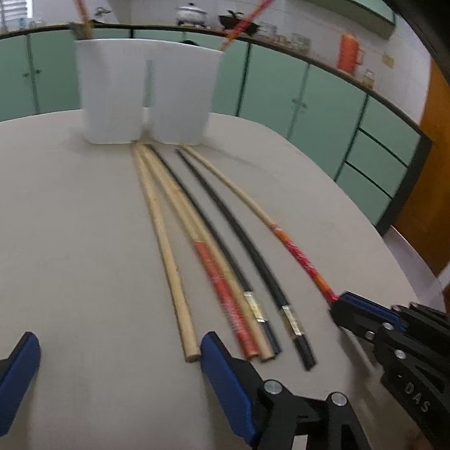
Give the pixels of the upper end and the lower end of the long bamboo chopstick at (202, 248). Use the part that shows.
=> (141, 144) and (252, 358)
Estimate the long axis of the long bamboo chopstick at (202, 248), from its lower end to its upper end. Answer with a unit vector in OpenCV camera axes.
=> [-0.44, -0.66, 0.61]
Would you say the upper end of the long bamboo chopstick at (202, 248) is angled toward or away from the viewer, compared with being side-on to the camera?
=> Away from the viewer
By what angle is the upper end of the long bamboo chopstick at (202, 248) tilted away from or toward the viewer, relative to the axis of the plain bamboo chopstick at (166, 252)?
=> 3° toward the viewer
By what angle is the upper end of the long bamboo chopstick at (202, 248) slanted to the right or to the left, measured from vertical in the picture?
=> 27° to the left
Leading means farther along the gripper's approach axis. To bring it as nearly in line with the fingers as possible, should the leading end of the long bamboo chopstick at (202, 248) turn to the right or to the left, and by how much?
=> Turn it 13° to the right
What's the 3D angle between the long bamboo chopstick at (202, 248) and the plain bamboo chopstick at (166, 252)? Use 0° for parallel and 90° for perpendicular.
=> 6°
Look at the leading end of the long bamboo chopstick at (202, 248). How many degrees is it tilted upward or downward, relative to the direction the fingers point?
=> 36° upward
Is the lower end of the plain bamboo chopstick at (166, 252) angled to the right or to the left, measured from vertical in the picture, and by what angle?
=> 15° to the right
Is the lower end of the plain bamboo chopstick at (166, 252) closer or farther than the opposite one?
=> Closer
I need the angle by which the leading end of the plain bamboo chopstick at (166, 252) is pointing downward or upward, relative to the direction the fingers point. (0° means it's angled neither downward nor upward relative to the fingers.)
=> 36° upward
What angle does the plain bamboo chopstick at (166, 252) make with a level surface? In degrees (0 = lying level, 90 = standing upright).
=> 1°
